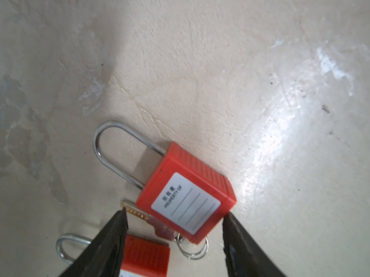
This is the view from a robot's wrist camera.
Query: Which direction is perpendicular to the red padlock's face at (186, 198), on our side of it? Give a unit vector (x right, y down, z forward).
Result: x=-0.04, y=0.32, z=-0.95
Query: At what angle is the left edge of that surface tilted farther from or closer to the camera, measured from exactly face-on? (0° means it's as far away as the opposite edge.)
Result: 3 deg farther from the camera
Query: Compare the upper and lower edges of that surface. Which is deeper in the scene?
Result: the lower edge
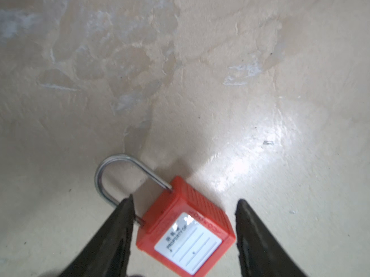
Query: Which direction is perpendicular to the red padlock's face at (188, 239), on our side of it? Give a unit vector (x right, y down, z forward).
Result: x=0.08, y=0.32, z=-0.95
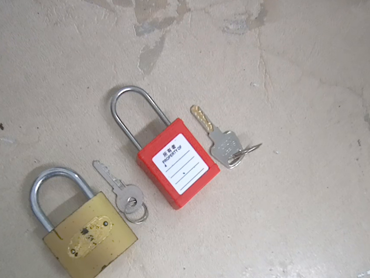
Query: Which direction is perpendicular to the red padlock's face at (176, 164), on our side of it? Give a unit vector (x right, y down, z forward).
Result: x=0.19, y=-0.30, z=-0.94
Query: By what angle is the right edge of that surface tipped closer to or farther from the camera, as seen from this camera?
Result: 10 deg farther from the camera
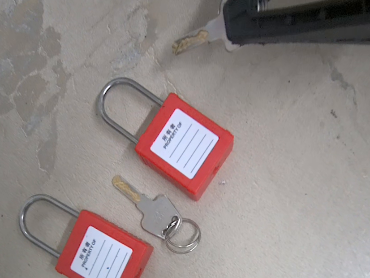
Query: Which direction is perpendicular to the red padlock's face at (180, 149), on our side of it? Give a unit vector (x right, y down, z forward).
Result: x=-0.11, y=-0.38, z=-0.92
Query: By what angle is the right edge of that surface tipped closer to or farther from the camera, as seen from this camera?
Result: 8 deg closer to the camera
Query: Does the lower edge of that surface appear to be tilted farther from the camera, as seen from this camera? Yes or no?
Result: no
